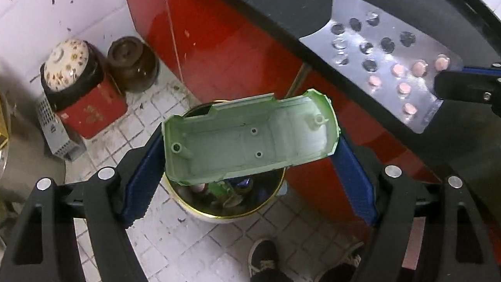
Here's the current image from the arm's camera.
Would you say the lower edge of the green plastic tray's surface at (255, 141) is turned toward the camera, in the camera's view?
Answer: Yes.
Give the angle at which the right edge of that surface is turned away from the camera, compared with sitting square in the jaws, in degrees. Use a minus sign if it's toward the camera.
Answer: -1
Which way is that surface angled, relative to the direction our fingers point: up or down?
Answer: Up.
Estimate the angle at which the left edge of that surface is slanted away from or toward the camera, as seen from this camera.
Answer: 2° toward.
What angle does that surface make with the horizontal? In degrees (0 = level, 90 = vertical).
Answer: 7°.
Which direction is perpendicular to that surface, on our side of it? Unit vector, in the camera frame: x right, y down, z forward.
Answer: (0.01, -0.20, -0.98)
